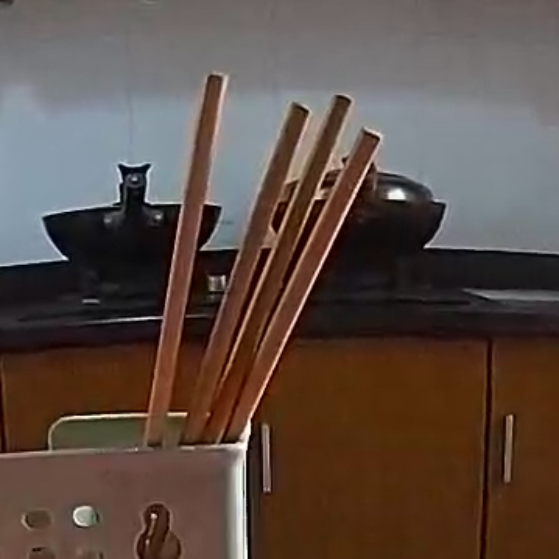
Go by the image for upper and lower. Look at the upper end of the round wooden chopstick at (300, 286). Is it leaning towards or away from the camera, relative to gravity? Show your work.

Ends: upper (373, 131); lower (230, 443)
Axis, lower to upper (right, down, forward): x=0.38, y=-0.88, z=-0.29
Up: x=-0.01, y=-1.00, z=0.00
Result: Towards.

